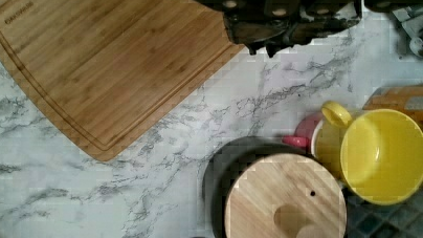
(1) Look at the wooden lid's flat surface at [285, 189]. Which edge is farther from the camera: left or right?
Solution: The right edge.
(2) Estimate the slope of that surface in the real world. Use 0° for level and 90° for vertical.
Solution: 3°.
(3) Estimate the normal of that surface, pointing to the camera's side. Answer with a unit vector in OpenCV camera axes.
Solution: [0.14, -0.01, -0.99]
